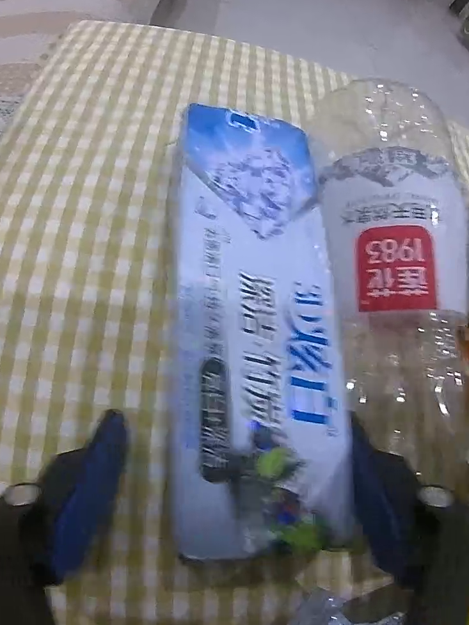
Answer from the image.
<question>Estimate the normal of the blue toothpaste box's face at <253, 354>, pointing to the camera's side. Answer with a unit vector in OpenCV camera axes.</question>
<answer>x=0.26, y=-0.34, z=-0.90</answer>
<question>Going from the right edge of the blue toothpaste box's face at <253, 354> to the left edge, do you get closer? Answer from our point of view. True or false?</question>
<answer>true</answer>
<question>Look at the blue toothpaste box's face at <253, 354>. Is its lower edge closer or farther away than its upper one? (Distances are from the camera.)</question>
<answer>closer</answer>
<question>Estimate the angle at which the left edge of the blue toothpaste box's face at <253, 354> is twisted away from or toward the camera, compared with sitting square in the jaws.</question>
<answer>toward by 14 degrees</answer>
